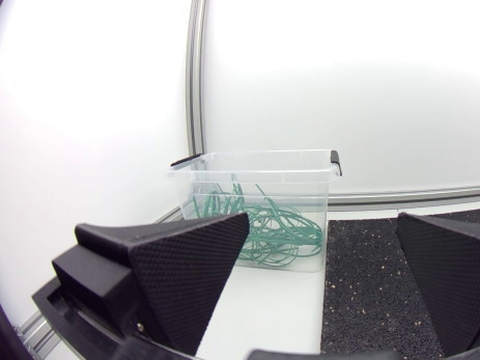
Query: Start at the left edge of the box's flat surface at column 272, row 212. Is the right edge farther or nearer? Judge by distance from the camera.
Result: nearer
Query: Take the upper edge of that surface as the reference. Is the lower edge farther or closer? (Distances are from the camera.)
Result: farther
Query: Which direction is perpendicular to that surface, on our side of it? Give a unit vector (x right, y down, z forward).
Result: (-0.38, 0.34, -0.86)
